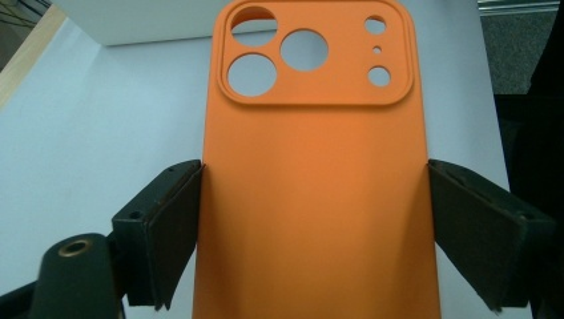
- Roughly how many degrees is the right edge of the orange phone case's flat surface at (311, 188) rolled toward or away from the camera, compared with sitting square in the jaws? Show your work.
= Normal (right, down, forward): x=-0.03, y=-0.20, z=-0.98
Line between the fingertips: x=1.00, y=0.00, z=0.00
Result: toward the camera by 2 degrees
